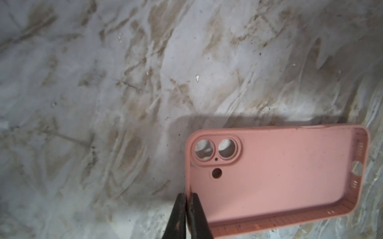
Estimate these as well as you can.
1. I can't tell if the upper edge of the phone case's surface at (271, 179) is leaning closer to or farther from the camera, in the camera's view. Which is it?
Closer.
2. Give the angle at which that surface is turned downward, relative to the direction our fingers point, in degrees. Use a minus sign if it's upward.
-18
